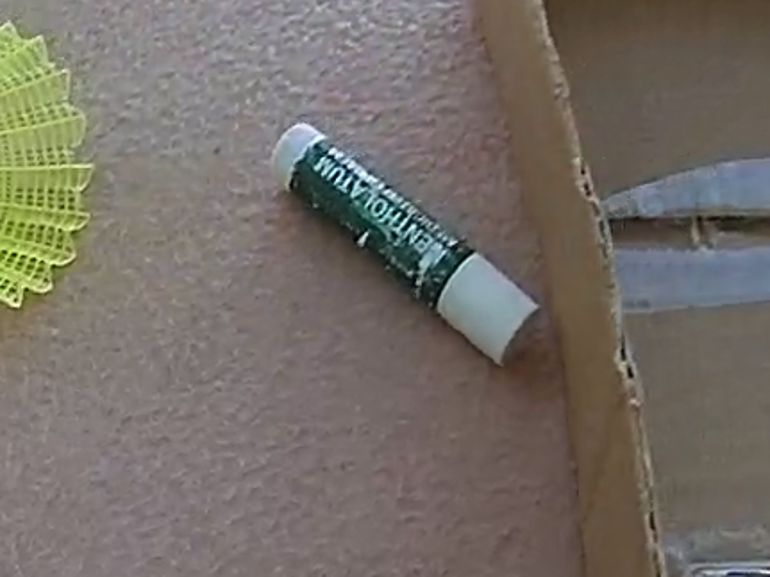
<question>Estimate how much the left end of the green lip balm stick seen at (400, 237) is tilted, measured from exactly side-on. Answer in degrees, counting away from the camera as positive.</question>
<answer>19</answer>
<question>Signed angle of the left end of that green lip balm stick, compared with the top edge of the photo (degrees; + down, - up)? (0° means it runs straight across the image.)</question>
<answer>-39</answer>
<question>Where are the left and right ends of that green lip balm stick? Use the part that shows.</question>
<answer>(277, 143) and (519, 338)</answer>
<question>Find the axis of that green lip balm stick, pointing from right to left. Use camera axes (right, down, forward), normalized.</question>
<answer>(-0.75, -0.59, 0.31)</answer>
